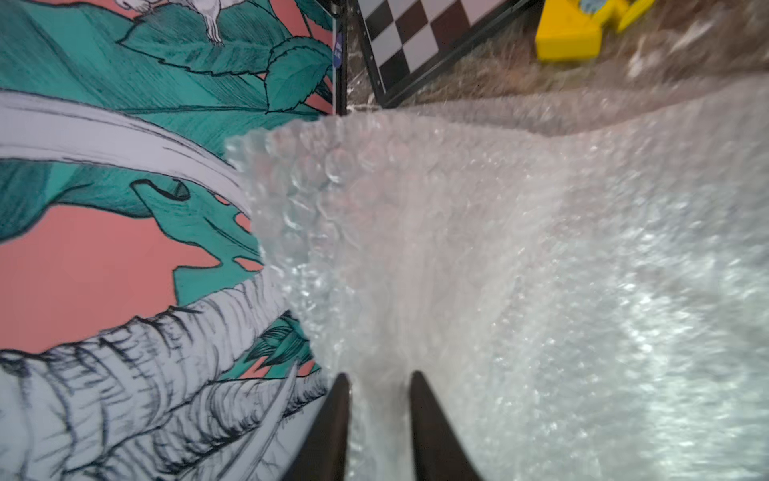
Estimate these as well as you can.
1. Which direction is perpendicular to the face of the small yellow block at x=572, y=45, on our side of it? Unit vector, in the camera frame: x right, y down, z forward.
[-0.26, 0.96, -0.06]
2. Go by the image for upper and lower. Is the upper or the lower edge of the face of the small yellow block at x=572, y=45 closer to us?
The upper edge
